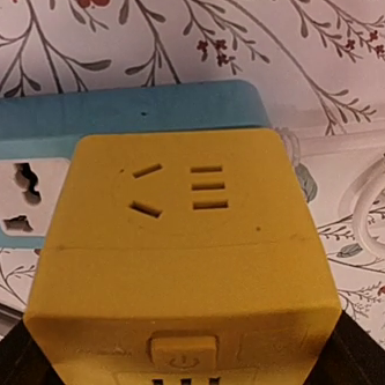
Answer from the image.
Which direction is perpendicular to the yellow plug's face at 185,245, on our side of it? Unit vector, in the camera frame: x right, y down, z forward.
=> [-0.01, -0.74, -0.67]
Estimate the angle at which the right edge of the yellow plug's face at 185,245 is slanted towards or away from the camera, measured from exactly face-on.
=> Towards by 2°
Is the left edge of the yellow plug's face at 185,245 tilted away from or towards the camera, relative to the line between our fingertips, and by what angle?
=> 0°
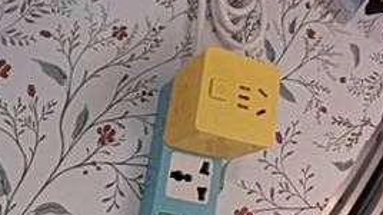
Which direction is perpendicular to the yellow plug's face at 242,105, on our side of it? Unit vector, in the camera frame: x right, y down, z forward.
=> [0.38, -0.24, -0.89]
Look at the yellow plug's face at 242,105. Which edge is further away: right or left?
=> Right
